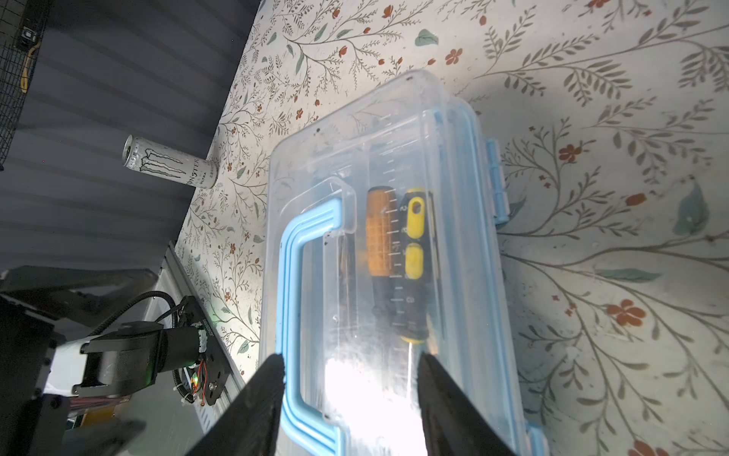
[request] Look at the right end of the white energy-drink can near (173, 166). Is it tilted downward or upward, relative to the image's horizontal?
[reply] Down
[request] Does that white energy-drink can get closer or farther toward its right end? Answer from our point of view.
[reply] Farther
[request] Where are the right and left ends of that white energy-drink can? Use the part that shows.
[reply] (216, 179) and (123, 149)
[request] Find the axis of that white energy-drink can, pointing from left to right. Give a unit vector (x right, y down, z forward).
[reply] (0.55, 0.17, 0.82)
